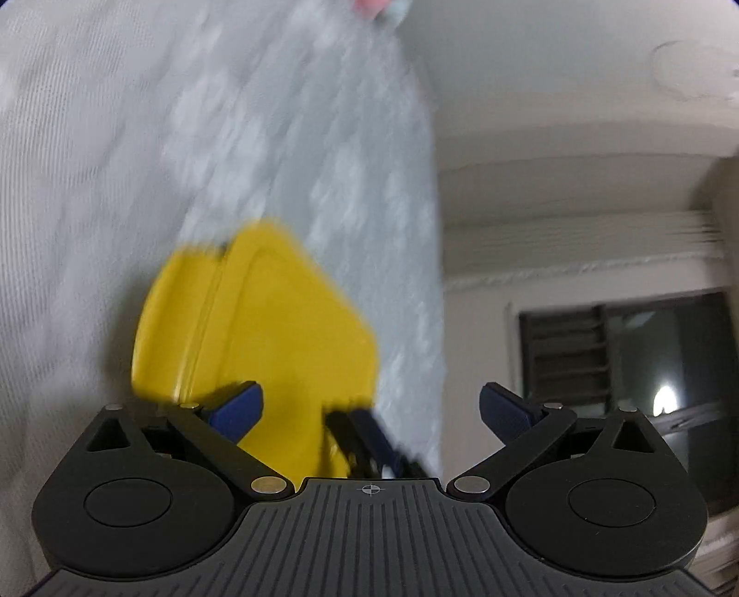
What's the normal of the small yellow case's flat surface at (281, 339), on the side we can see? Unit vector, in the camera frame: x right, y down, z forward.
x=0.92, y=-0.02, z=-0.39
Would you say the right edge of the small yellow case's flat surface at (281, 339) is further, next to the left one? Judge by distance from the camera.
yes
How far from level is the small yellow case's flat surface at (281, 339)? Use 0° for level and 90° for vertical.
4°
